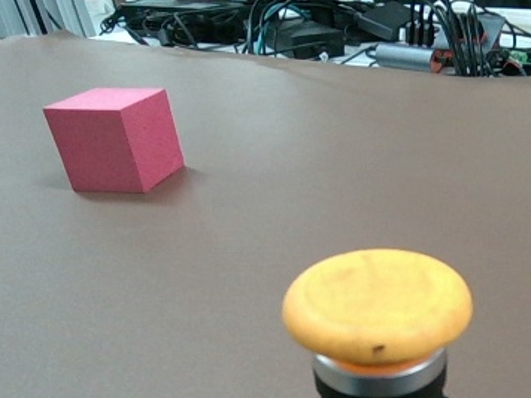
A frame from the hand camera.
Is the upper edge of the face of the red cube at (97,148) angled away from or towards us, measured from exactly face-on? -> Towards
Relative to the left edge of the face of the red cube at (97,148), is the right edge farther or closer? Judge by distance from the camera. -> Closer
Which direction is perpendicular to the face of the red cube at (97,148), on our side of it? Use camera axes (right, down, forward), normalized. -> (-0.38, 0.40, -0.83)
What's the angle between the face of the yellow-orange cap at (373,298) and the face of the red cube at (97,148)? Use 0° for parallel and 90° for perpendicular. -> 90 degrees
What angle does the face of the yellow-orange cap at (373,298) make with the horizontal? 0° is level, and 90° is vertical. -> 2 degrees
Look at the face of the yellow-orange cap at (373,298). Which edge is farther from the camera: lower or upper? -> Upper
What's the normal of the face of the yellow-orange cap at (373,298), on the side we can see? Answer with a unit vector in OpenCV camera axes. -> (-0.13, -0.91, -0.39)
